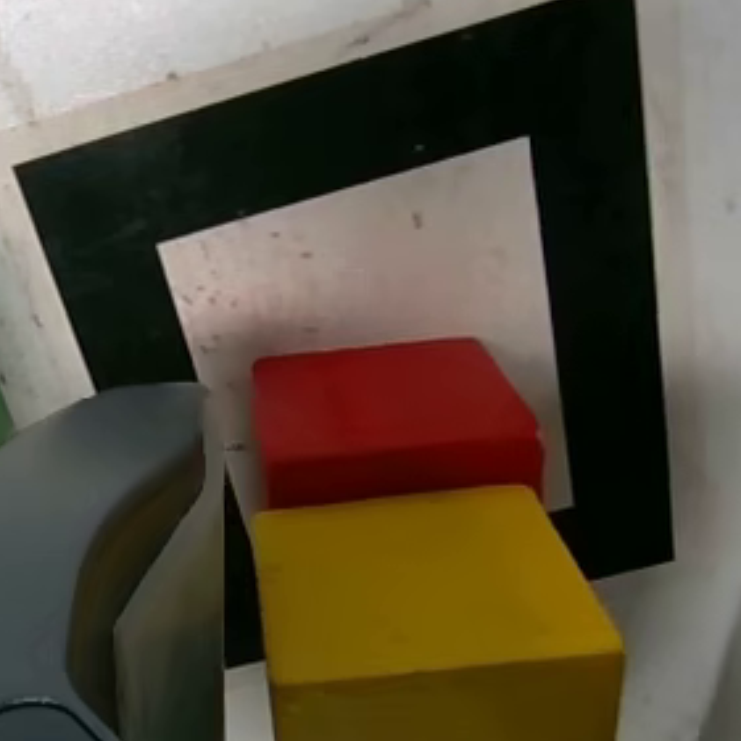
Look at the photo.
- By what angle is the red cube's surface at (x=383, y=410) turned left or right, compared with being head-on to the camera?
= left by 5 degrees
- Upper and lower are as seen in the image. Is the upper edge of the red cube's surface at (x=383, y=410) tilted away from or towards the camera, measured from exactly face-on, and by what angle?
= away from the camera by 63 degrees
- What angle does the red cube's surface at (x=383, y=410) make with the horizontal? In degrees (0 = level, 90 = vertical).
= 89 degrees
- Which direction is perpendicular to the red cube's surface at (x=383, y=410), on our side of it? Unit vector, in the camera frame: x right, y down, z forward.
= x=-0.05, y=-0.91, z=-0.41
